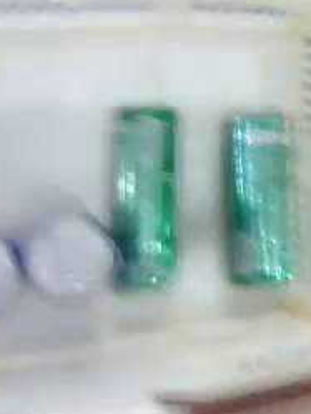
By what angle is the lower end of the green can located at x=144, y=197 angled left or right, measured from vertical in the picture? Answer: Right by 1 deg
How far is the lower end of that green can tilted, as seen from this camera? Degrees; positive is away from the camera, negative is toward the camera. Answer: -5
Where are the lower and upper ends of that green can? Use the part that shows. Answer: x=148, y=287 and x=145, y=107
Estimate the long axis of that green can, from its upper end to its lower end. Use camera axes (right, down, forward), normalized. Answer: [0.03, 1.00, -0.08]
